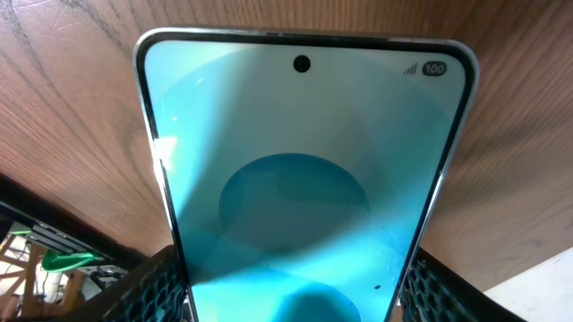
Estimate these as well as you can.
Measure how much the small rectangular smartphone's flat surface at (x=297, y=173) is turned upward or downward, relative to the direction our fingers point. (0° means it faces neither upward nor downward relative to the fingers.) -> 2° down
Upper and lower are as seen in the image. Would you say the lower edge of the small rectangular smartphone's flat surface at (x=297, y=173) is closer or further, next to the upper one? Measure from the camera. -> Further
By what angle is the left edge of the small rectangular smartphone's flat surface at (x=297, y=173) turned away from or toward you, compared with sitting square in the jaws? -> 4° away
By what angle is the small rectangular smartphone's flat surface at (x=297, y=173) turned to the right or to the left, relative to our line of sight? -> 3° left
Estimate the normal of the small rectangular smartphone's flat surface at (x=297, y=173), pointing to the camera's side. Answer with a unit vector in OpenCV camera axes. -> (-0.07, 0.47, -0.88)
